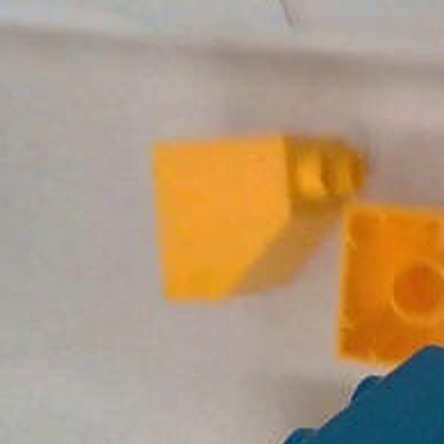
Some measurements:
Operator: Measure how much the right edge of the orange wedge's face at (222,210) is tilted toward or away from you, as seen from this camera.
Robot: toward me by 29°
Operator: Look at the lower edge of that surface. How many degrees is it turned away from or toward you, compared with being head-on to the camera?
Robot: away from me by 4°
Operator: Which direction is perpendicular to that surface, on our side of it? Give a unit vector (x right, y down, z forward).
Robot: [-0.49, 0.07, -0.87]
